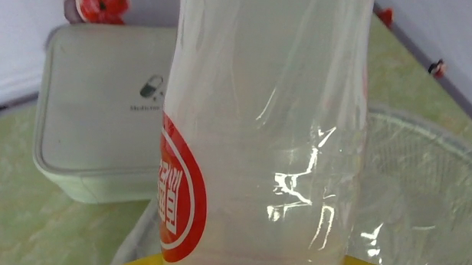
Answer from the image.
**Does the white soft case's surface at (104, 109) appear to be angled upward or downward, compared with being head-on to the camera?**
upward

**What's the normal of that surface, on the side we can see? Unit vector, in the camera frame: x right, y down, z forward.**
x=0.19, y=-0.46, z=-0.87

